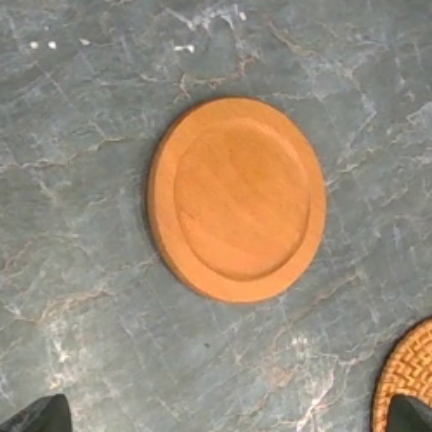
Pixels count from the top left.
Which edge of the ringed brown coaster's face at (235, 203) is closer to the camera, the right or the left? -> The left edge
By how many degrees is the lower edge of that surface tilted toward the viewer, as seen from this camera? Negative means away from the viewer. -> 5
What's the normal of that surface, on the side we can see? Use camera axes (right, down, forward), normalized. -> (0.48, -0.06, -0.87)
